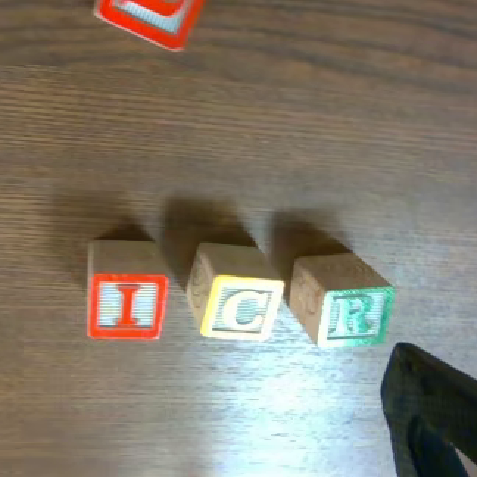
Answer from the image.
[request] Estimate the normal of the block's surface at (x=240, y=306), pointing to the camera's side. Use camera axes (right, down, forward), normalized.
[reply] x=0.29, y=0.42, z=-0.86
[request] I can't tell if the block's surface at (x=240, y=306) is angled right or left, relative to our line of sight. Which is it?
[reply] Right
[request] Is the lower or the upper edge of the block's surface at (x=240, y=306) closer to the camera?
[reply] The upper edge
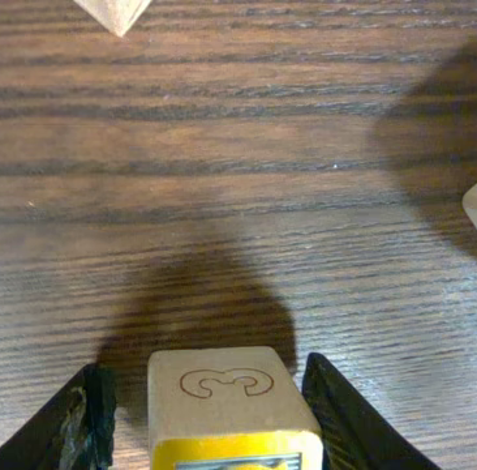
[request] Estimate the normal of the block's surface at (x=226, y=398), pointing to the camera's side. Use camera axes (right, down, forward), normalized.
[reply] x=0.02, y=-0.96, z=-0.29
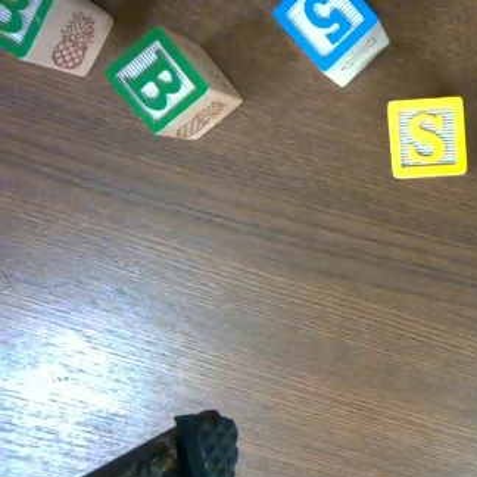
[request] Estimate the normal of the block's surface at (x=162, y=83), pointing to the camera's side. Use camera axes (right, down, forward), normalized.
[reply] x=-0.42, y=0.11, z=-0.90
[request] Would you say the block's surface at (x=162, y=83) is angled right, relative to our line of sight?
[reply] No
